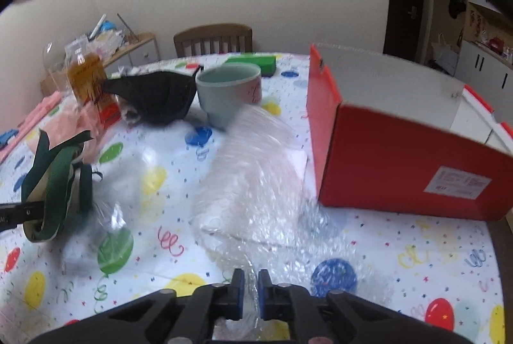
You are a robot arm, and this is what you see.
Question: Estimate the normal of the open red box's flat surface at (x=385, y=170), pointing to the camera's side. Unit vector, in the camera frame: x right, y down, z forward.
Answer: [-0.16, 0.71, -0.68]

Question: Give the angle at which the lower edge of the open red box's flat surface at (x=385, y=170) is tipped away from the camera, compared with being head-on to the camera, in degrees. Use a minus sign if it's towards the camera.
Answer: 46

